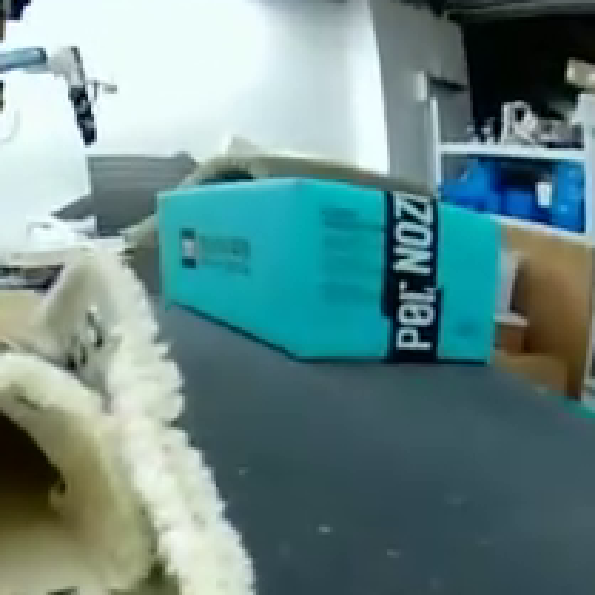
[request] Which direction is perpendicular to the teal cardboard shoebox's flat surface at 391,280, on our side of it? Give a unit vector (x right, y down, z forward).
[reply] (0.49, 0.14, -0.86)
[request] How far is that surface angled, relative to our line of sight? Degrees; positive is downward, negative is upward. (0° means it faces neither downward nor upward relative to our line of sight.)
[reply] 9
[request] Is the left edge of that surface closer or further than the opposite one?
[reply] Closer
